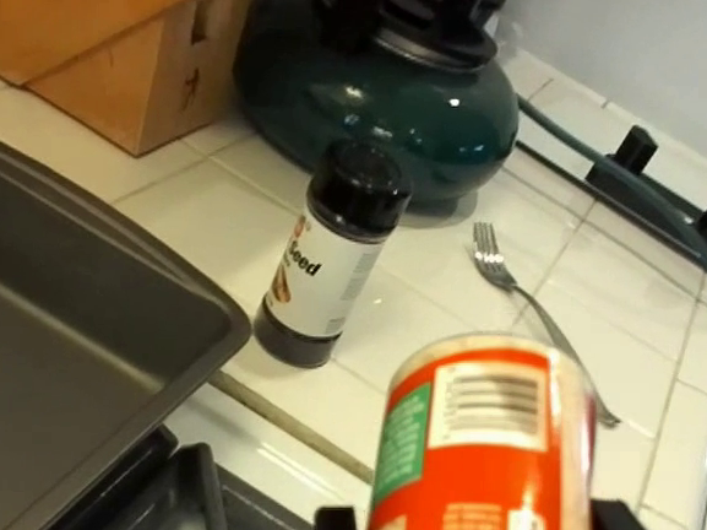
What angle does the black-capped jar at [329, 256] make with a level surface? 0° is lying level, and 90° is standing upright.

87°

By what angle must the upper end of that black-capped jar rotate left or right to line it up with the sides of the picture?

turn it 23° left

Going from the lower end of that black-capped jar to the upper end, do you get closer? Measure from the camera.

yes

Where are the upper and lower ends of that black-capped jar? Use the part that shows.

[376, 146] and [283, 361]

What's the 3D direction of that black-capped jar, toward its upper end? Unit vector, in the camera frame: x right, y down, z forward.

(0.37, -0.79, -0.49)

